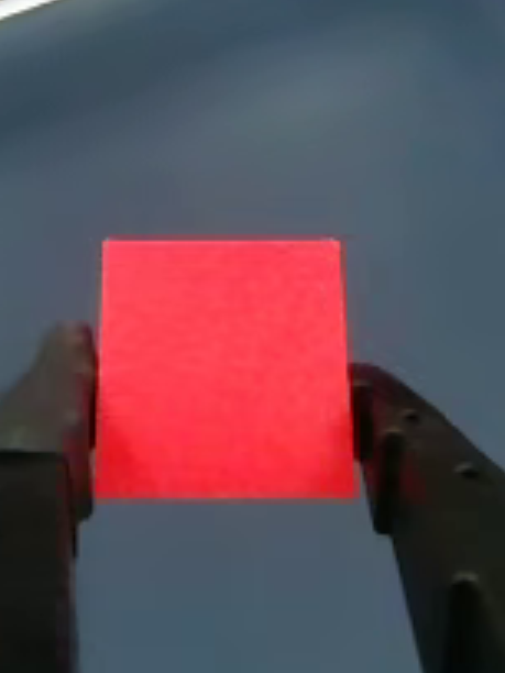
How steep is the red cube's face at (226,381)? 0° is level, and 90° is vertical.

9°

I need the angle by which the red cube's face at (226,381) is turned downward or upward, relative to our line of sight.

0°

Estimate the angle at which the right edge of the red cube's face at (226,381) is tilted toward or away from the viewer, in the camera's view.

1° away

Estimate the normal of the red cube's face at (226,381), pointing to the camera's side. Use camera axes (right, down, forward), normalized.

[0.05, -0.05, -1.00]

